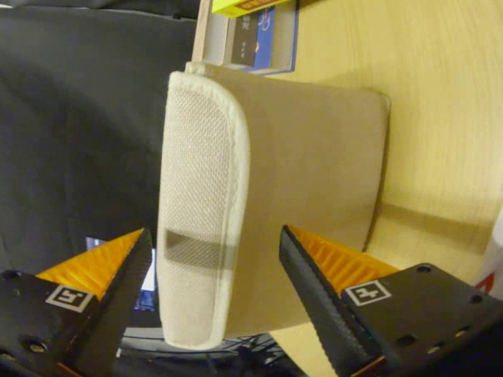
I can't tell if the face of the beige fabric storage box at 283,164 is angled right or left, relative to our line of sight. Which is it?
right
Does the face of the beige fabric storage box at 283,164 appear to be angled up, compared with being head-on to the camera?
no
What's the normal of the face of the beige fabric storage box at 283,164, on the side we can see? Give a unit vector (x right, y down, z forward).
(0.52, 0.25, -0.82)
